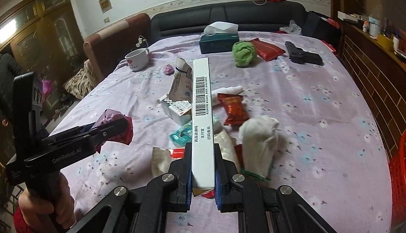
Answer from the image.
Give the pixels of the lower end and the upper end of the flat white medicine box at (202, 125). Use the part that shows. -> (204, 192) and (200, 58)
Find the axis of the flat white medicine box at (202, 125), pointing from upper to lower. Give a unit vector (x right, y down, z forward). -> x=0.03, y=0.89, z=-0.46
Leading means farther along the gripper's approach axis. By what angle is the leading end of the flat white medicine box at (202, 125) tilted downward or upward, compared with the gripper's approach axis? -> 44 degrees upward
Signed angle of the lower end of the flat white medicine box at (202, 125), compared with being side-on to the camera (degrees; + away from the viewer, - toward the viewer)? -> -30
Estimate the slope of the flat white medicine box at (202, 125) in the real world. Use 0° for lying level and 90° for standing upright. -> 18 degrees
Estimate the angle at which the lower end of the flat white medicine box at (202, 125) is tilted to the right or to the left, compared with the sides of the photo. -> 2 degrees to the right
